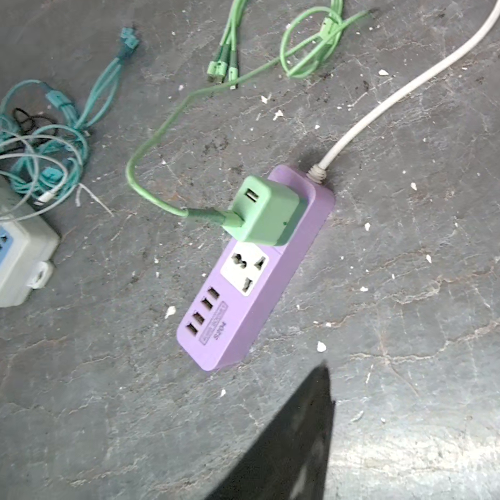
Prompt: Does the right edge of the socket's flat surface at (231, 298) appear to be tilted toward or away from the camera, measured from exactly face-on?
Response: toward the camera

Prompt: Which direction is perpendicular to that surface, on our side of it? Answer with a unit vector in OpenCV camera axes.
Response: (-0.65, -0.07, -0.76)

